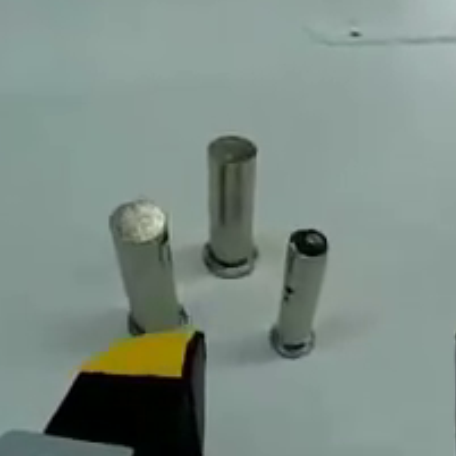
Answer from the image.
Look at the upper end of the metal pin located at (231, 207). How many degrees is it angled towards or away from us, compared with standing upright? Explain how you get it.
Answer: Ends: upper (234, 137); lower (229, 277)
Axis, lower to upper (right, down, forward): x=0.02, y=-0.70, z=-0.71
Up: x=0.01, y=-0.69, z=-0.73
Result: Away by 1 deg
